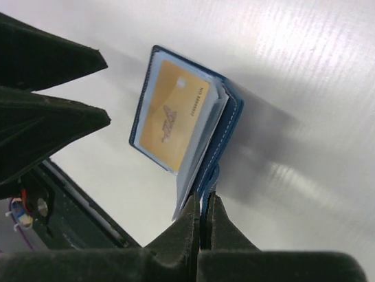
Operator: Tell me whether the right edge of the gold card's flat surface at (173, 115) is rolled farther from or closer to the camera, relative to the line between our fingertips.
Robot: Closer.
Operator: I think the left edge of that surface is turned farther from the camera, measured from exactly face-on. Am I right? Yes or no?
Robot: Yes.
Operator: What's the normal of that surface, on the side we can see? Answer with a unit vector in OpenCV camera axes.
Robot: (-0.65, 0.09, -0.75)
